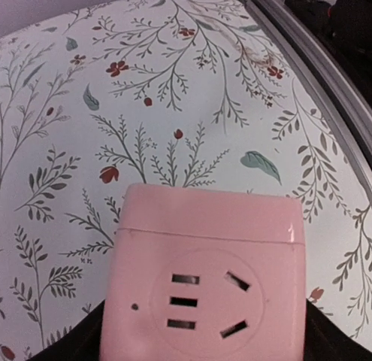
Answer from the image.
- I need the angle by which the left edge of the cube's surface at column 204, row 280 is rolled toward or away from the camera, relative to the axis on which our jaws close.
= toward by 2°
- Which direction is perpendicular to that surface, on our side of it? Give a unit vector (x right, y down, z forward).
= [-0.03, -0.43, -0.90]
